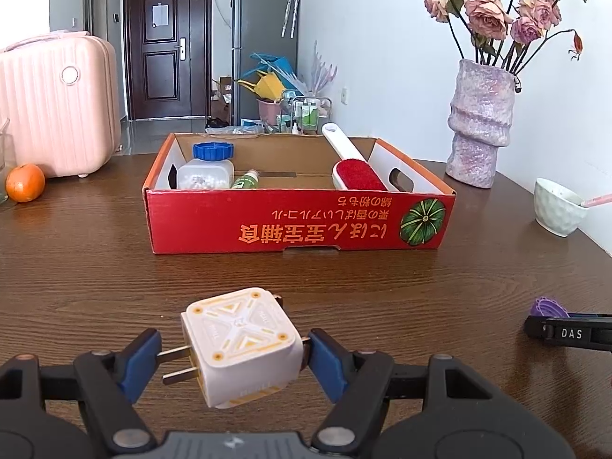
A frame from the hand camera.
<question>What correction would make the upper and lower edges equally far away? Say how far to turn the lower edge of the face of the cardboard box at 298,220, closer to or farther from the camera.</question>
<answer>Turn it 32° closer to the camera</answer>
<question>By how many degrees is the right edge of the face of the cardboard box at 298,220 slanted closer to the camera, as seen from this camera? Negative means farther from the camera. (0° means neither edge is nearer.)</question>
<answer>-14</answer>
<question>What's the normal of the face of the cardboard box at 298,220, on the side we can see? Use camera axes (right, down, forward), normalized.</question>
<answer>x=0.22, y=0.54, z=-0.82</answer>
